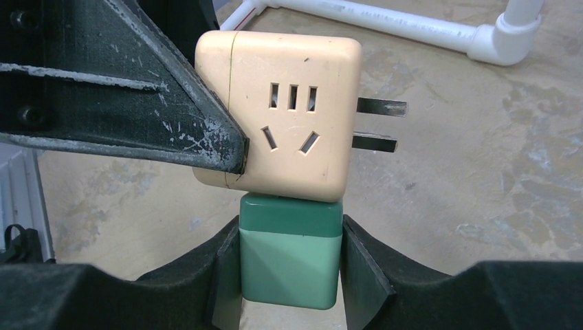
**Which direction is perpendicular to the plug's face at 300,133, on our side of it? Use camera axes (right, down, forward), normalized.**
x=-0.14, y=0.15, z=-0.98

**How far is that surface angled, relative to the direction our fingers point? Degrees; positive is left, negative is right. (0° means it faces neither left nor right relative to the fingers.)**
9

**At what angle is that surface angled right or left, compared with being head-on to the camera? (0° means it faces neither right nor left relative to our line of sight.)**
6° left

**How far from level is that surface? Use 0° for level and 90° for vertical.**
39°

